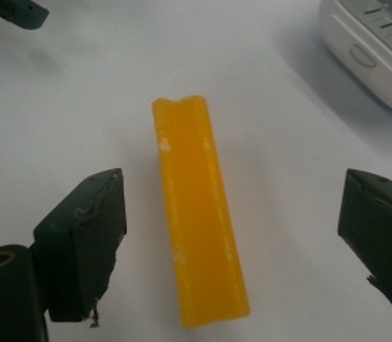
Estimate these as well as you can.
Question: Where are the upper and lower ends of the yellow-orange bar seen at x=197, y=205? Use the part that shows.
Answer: x=181, y=95 and x=214, y=323

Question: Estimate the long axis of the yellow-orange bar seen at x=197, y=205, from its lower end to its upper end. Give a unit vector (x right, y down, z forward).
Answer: [-0.14, -0.95, 0.26]

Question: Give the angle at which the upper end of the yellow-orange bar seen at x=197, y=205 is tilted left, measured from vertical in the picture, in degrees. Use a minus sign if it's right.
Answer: 8

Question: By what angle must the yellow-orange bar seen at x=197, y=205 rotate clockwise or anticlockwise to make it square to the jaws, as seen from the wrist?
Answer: turn it 11 degrees clockwise

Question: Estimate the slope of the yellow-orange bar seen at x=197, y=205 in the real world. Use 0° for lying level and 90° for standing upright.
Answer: 5 degrees

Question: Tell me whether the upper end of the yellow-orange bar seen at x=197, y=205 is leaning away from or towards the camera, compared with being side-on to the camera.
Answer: away

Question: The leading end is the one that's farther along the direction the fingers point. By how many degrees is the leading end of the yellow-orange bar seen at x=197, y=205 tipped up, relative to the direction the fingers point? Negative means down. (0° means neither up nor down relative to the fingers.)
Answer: 57

